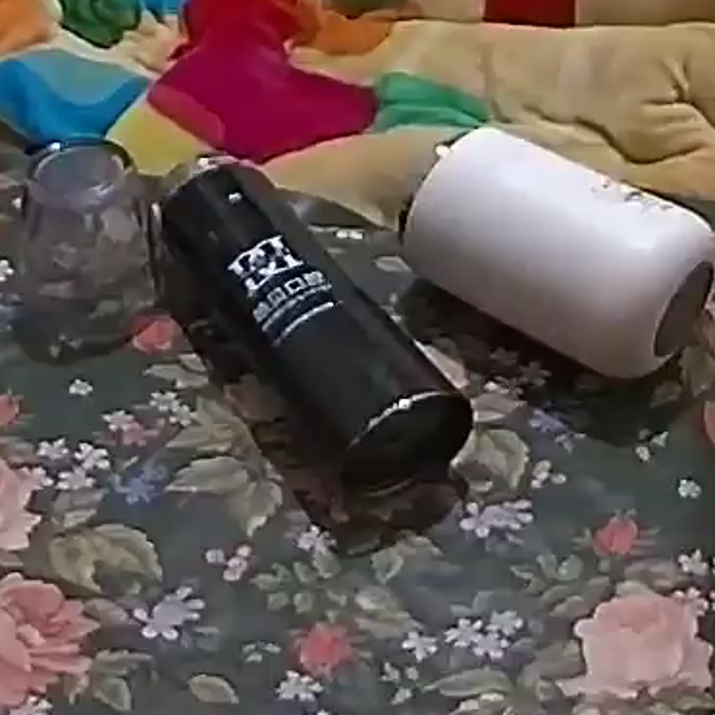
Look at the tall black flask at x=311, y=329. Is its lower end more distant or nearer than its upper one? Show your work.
Ends: lower x=433, y=479; upper x=192, y=173
Axis, upper to lower (right, down, forward): [0.50, 0.65, -0.58]
Result: nearer
